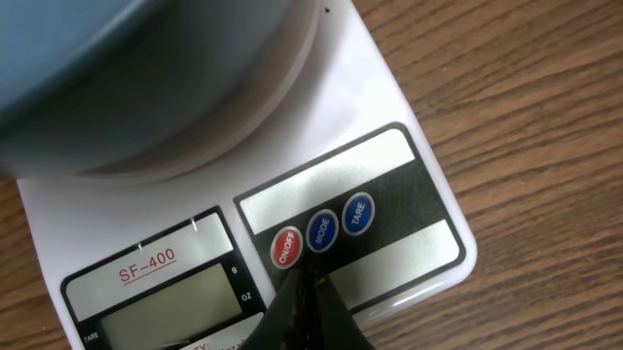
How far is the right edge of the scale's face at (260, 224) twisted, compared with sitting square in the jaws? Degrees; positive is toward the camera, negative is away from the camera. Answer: 3
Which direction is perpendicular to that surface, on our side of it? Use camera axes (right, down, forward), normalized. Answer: x=-0.06, y=-0.06, z=-1.00
